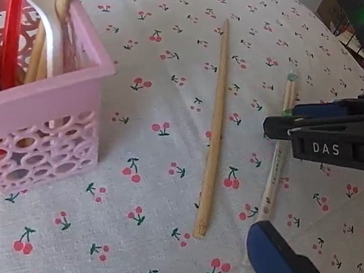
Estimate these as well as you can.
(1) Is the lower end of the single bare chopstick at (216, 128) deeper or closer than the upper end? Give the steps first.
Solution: Ends: lower (198, 237); upper (225, 19)
Axis, upper to lower (right, down, forward): [-0.17, 0.81, -0.56]
Result: closer
